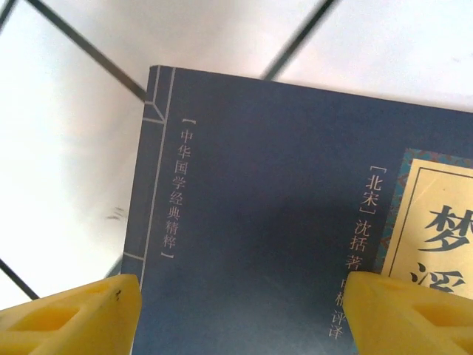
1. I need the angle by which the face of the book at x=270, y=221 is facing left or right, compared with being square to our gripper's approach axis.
11 degrees left.
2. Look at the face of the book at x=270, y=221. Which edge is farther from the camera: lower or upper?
The lower edge.
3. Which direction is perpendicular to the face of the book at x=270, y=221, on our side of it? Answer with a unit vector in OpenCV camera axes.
[-0.19, 0.07, -0.98]
